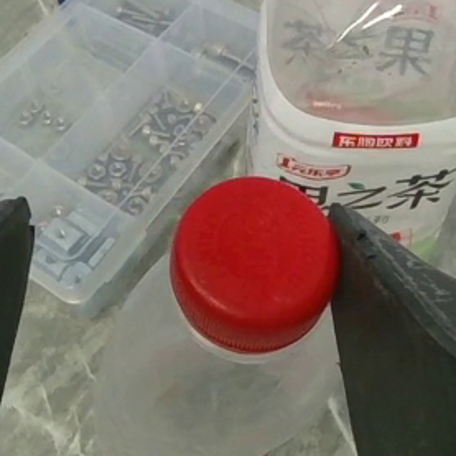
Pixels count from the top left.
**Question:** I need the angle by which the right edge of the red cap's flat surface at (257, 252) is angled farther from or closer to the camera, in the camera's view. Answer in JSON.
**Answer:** {"direction": "farther", "degrees": 5}

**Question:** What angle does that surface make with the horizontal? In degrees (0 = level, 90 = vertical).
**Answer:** 4°

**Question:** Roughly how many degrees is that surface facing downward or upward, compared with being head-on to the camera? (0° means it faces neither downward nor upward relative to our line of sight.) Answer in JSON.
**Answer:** {"direction": "up", "degrees": 24}

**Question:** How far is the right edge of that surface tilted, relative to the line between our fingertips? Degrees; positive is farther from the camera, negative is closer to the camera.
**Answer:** 1

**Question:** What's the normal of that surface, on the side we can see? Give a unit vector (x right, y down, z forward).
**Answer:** x=0.04, y=-0.44, z=-0.90

